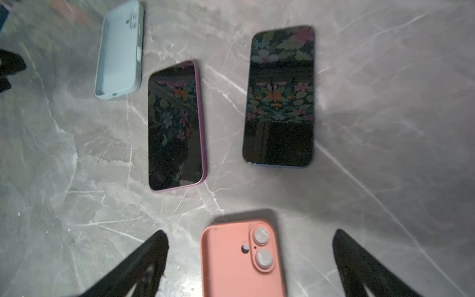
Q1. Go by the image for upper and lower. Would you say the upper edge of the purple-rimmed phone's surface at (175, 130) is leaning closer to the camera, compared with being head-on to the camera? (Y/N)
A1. N

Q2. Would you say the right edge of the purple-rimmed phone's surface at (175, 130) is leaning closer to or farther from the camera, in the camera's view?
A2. Closer to the camera

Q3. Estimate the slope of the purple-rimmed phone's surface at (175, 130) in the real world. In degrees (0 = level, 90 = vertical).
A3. 2°

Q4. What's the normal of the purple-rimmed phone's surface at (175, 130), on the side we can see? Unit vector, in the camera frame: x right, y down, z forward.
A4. (-0.28, -0.18, -0.94)

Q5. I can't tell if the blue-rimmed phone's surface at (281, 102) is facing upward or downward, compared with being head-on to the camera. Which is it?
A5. Upward

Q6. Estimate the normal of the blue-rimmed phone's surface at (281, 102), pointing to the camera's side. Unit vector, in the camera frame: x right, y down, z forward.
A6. (-0.30, -0.17, -0.94)

